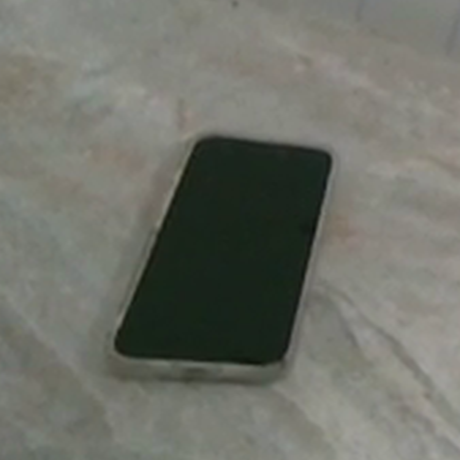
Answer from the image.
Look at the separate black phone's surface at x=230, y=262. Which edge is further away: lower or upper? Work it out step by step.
Normal (right, down, forward): [0.04, -0.70, -0.72]
Result: upper
